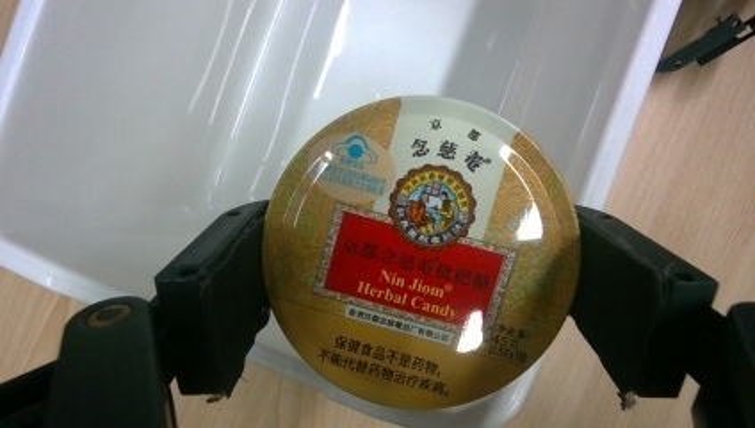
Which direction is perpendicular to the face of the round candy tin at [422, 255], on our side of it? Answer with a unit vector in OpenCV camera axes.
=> x=-0.04, y=0.09, z=-1.00
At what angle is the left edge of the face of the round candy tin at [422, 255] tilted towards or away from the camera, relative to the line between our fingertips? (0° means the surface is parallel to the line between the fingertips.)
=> Away by 2 degrees.
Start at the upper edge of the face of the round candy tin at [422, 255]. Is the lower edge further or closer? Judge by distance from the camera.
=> Further.
